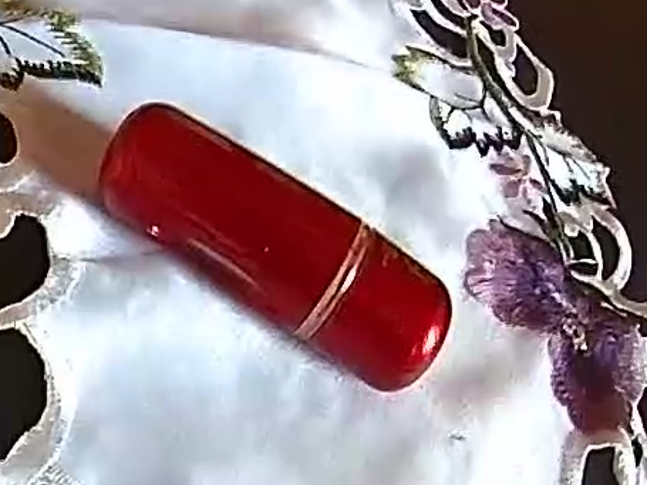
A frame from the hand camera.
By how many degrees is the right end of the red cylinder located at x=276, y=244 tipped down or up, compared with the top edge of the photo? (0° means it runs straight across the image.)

down by 32°

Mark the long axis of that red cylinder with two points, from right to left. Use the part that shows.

x=437, y=356 and x=106, y=145

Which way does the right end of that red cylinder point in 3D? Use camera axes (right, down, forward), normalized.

[0.86, 0.52, 0.03]

